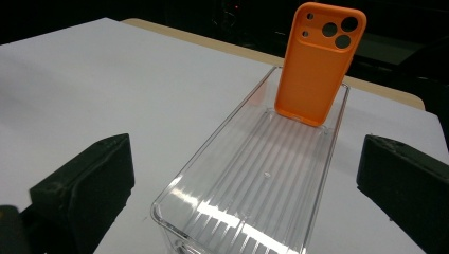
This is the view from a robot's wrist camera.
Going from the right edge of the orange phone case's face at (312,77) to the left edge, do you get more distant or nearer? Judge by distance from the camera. More distant.
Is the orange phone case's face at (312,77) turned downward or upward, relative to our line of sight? Down.
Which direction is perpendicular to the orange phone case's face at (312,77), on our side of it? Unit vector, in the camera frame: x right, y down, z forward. (-0.49, 0.54, -0.68)
